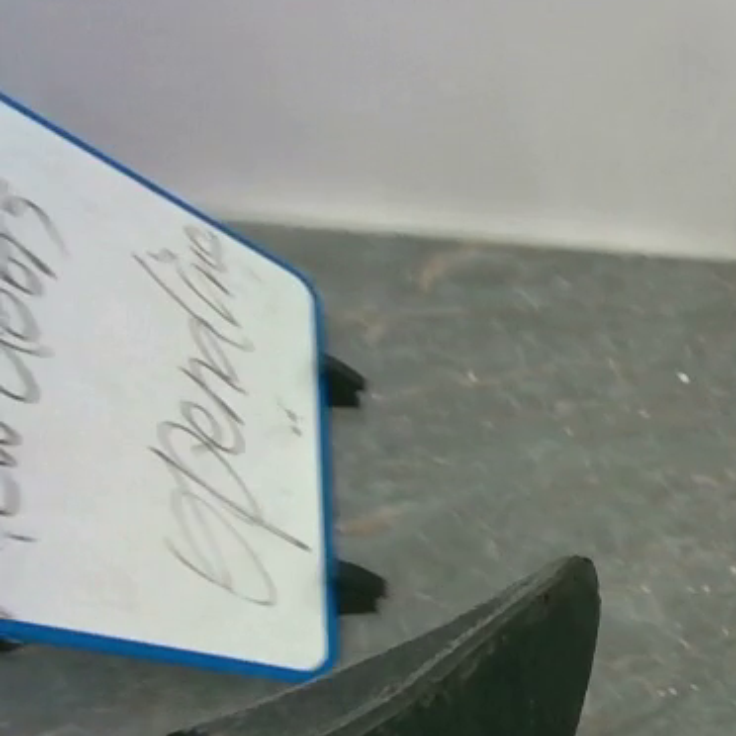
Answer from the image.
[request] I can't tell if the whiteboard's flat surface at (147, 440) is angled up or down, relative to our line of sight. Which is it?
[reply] Up
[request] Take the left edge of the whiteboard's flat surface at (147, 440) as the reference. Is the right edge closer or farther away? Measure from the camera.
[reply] Farther away
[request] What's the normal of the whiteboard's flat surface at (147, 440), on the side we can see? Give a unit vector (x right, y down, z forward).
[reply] [0.68, -0.52, -0.52]
